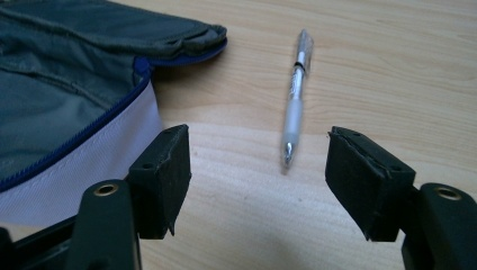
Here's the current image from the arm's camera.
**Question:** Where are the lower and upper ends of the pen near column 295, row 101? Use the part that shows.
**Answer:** column 285, row 168 and column 307, row 29

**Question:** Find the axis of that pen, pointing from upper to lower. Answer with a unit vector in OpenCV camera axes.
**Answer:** [-0.24, 0.80, -0.54]

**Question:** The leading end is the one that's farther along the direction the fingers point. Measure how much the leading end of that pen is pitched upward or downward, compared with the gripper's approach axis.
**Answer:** upward by 38°

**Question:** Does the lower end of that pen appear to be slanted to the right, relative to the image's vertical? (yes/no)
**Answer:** no

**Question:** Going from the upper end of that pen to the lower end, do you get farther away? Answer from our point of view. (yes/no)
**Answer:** no

